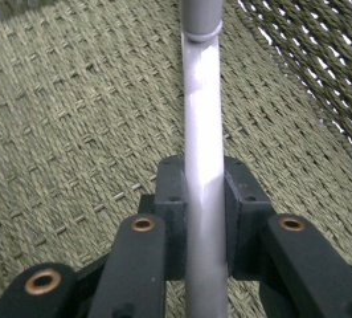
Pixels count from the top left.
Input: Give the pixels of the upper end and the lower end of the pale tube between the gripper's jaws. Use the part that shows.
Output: (201, 33) and (209, 317)
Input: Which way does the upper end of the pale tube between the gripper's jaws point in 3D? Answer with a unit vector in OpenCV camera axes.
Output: (-0.01, -0.98, 0.20)
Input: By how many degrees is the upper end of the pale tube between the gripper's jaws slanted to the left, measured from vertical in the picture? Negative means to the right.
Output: 2
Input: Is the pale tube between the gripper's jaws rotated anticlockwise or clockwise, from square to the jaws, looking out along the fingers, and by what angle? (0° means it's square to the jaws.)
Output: Anticlockwise by 1 deg.
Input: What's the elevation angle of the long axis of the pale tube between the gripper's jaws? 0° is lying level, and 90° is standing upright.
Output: 8 deg.
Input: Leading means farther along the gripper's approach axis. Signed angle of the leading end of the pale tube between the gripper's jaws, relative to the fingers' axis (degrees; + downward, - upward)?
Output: -61
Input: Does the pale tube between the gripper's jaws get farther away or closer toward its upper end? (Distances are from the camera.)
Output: Farther away.
